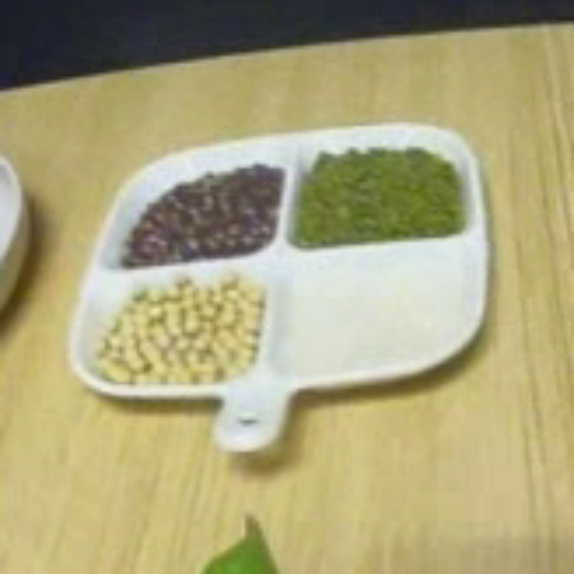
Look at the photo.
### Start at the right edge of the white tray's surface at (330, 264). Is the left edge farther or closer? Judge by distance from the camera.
Farther.

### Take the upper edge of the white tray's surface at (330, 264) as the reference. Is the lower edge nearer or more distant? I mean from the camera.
Nearer.

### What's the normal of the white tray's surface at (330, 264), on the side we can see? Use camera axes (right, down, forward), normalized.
[-0.24, -0.72, -0.65]

